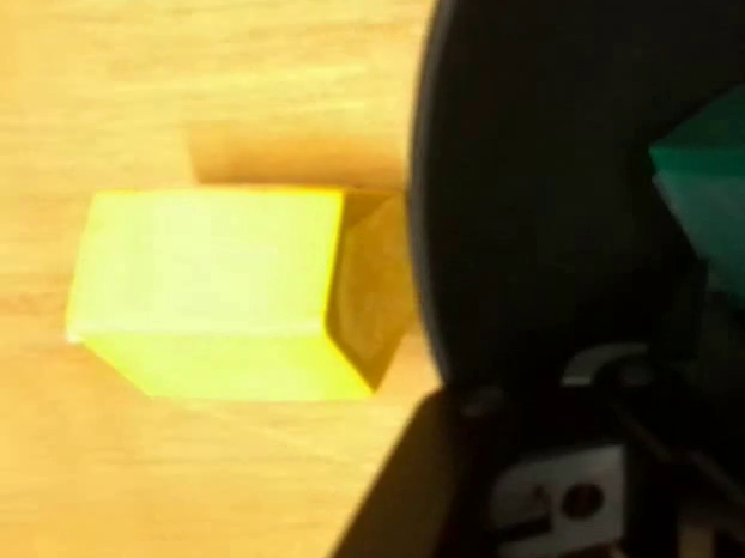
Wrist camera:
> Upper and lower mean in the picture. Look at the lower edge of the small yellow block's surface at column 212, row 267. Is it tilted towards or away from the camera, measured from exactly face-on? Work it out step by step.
Normal (right, down, forward): [-0.37, -0.18, -0.91]
Result: Towards the camera.
